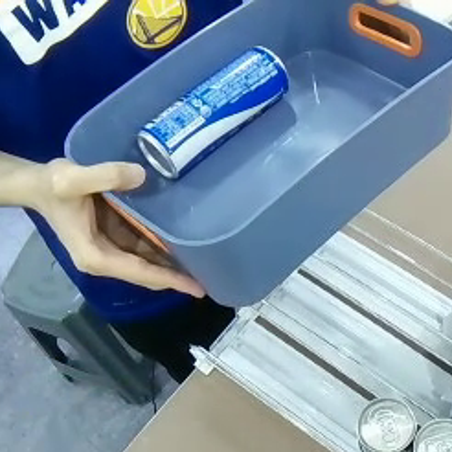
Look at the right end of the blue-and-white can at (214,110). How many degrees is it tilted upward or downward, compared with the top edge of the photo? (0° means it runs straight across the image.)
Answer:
upward by 37 deg
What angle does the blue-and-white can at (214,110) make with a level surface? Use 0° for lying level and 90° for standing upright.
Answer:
2 deg
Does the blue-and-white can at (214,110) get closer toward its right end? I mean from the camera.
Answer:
no
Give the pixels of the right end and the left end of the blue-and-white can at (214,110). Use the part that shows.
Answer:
(281,61) and (148,161)
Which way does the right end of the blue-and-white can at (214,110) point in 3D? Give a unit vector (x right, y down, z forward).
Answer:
(0.74, -0.63, 0.23)
